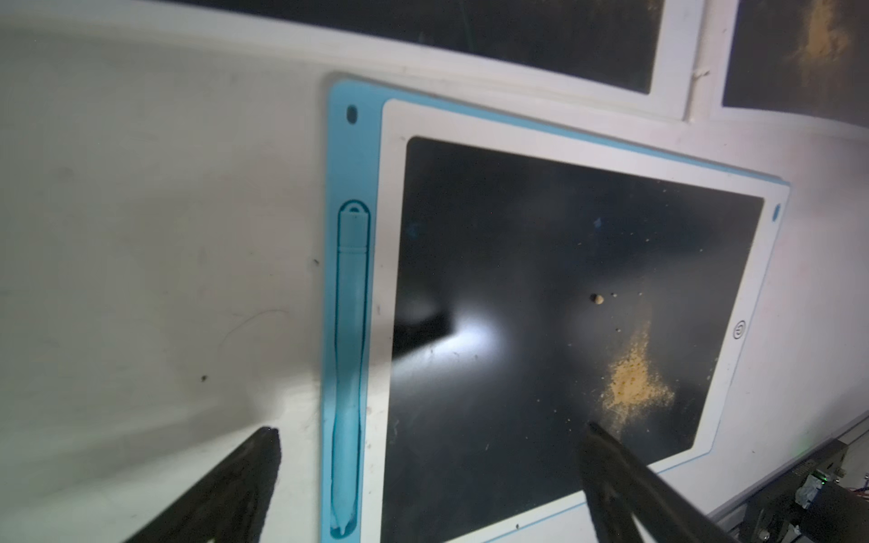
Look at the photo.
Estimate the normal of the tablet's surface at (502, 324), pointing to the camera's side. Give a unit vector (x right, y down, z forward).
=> (0.39, 0.24, -0.89)
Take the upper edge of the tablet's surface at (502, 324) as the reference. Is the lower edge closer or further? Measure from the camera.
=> Further
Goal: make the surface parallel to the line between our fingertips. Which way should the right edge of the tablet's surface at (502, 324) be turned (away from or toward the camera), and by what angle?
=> Turn it toward the camera by 22°
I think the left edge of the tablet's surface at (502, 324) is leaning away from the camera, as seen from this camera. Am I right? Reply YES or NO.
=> NO
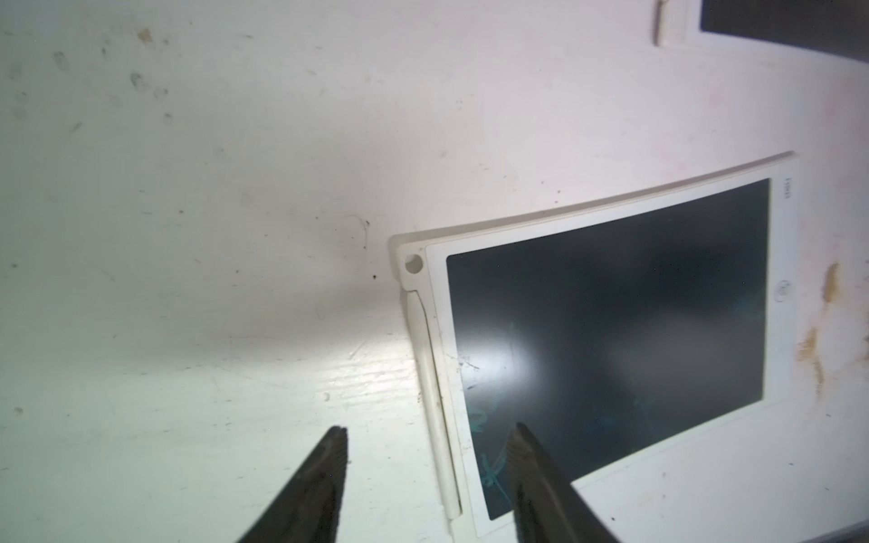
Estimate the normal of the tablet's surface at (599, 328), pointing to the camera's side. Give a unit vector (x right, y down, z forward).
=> (0.24, 0.17, -0.96)
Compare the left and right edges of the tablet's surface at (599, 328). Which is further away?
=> The right edge
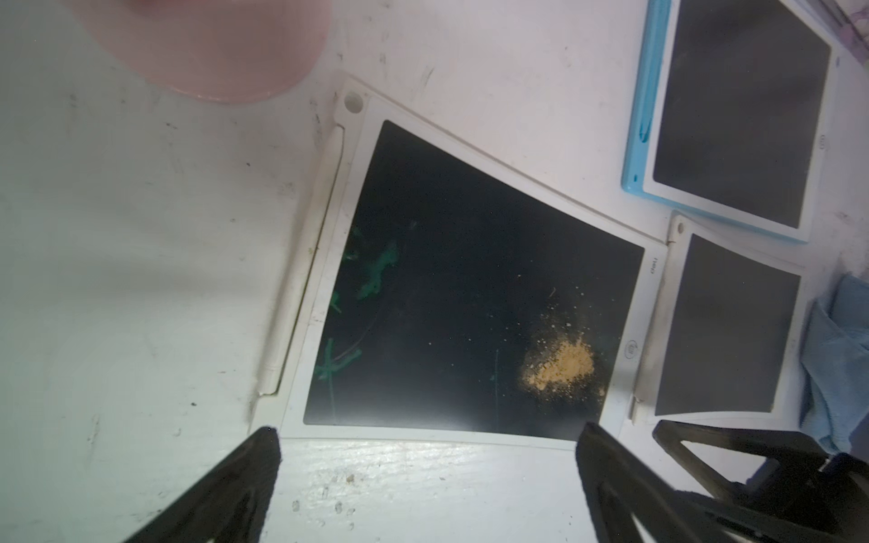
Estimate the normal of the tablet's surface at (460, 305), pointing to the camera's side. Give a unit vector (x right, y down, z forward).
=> (0.38, 0.12, -0.92)
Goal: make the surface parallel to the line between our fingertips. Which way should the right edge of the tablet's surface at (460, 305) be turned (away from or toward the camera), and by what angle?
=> Turn it toward the camera by 21°
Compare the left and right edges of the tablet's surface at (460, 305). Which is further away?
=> The right edge
